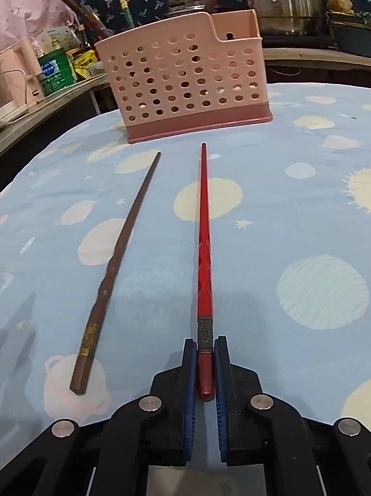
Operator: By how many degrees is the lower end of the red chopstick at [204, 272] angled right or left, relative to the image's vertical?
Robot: 0°
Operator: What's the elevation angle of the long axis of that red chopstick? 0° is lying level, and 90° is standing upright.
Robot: 1°
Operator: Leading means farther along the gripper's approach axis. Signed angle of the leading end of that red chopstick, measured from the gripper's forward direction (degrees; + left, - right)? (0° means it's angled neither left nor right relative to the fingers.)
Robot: 1
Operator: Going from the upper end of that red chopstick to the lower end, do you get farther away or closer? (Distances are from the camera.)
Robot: closer
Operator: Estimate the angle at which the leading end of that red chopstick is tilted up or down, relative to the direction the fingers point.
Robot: 35° up
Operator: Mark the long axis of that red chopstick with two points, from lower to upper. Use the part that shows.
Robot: [205, 401] and [203, 143]
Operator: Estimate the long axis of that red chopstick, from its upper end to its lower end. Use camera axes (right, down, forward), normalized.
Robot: (-0.04, 0.68, -0.73)
